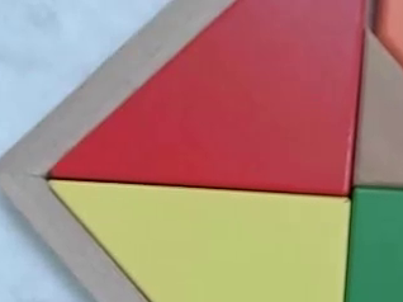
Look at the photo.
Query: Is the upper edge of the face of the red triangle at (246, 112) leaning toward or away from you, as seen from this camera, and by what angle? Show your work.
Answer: Normal (right, down, forward): [-0.08, -0.21, -0.97]
Result: 16 degrees away.
